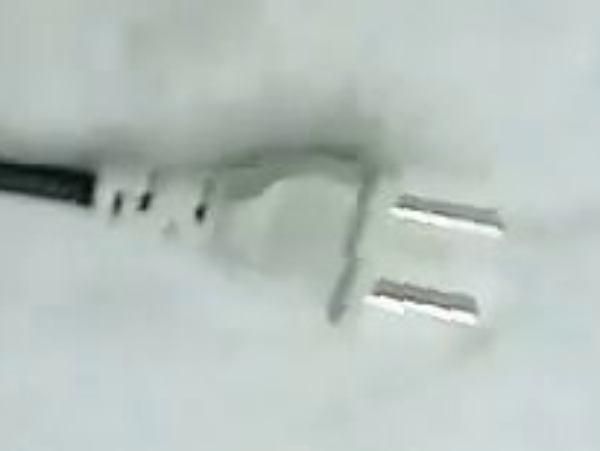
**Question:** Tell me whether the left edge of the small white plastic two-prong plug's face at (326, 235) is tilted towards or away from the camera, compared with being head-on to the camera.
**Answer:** towards the camera

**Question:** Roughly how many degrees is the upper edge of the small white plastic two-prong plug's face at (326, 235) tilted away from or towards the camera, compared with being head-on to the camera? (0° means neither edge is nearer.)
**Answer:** towards the camera by 21 degrees

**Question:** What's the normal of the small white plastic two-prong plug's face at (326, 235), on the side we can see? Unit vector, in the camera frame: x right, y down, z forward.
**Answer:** x=0.12, y=0.35, z=-0.93

